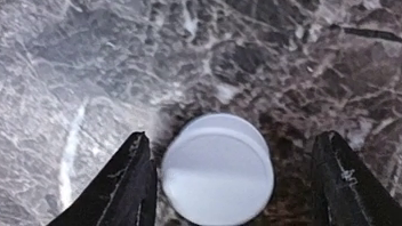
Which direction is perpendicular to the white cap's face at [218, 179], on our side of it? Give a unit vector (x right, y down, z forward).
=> (-0.13, 0.28, -0.95)
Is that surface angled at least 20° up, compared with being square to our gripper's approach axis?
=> yep
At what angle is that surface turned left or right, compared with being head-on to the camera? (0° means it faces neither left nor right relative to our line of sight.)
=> left by 5°
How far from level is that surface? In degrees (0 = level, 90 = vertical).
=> 4°
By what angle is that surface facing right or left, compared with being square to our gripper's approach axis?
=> left by 3°
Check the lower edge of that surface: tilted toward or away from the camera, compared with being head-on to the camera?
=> away from the camera
